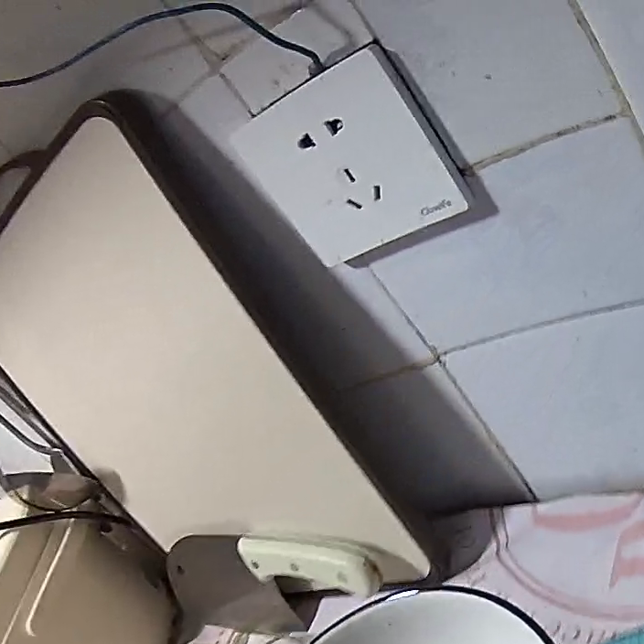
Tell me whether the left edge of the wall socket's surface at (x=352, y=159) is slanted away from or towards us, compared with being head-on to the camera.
Away.
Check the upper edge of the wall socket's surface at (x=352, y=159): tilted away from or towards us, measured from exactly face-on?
Towards.
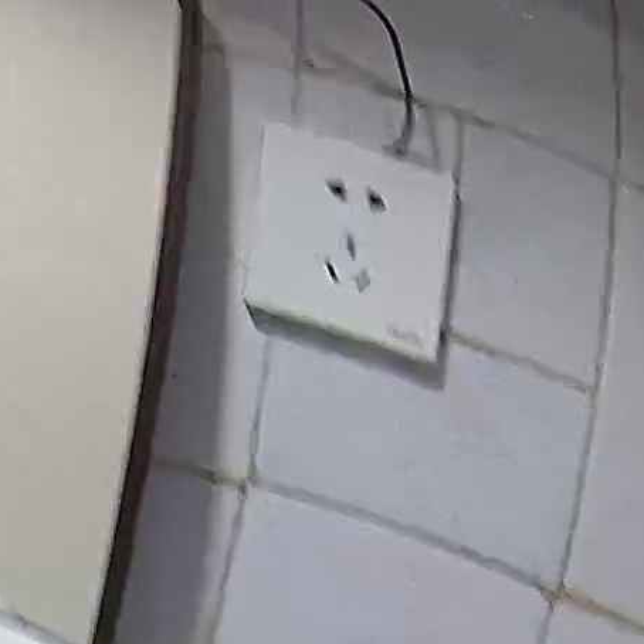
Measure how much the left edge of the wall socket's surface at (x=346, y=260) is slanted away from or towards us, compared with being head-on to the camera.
Towards by 7 degrees.
